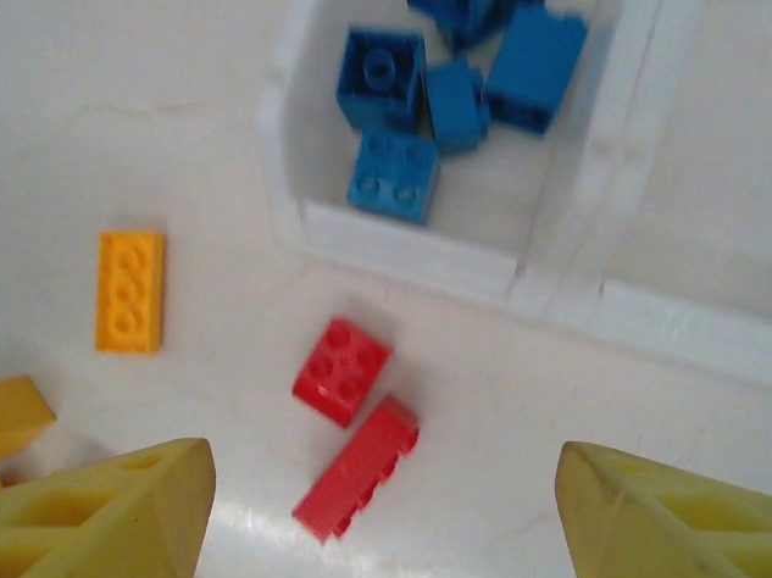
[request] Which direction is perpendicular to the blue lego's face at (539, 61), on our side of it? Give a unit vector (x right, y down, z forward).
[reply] (-0.12, -0.03, -0.99)
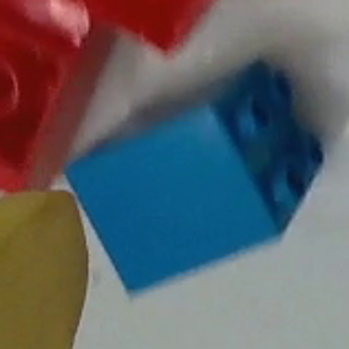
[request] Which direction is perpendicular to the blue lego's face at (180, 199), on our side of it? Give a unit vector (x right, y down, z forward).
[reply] (-0.39, 0.41, -0.82)
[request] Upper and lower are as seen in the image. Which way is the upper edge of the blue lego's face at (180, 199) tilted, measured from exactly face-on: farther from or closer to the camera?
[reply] Closer.
